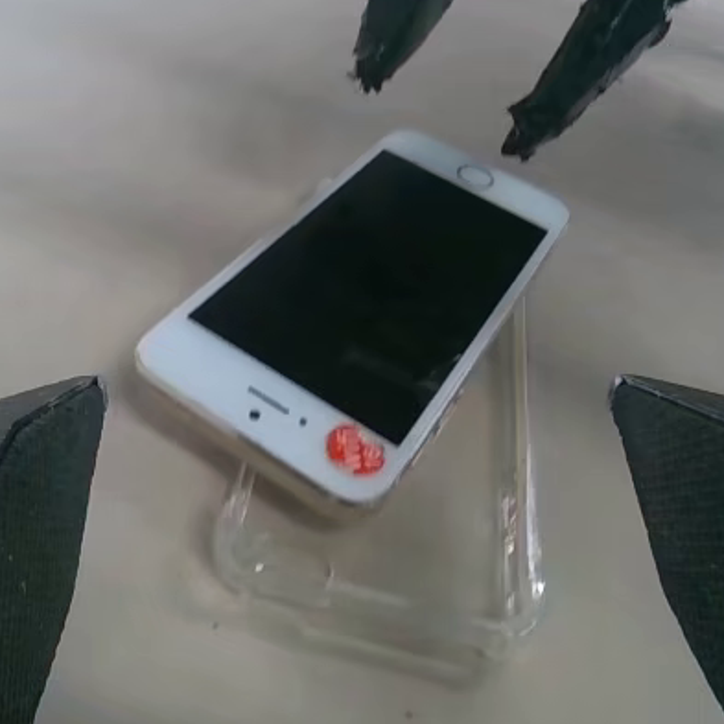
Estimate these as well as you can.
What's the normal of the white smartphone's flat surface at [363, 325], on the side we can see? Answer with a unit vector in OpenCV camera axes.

x=0.19, y=-0.64, z=-0.74

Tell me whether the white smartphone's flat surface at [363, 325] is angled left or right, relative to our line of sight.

Right.

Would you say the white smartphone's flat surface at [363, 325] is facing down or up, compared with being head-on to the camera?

Up.

